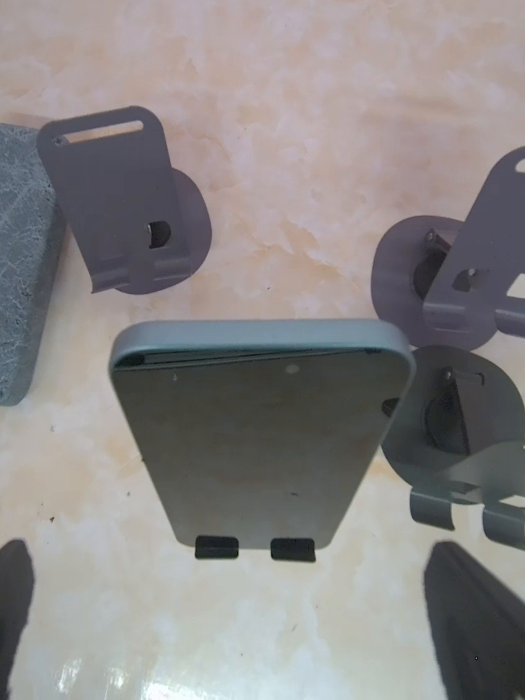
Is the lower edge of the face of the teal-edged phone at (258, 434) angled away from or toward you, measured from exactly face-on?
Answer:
away
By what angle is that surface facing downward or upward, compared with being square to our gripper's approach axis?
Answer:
down by 22°
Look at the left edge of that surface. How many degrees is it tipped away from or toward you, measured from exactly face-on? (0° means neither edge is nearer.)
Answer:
toward by 3°
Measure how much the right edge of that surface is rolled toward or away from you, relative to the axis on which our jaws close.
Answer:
toward by 1°
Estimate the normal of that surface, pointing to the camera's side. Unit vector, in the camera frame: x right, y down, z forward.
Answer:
x=0.03, y=0.79, z=-0.61
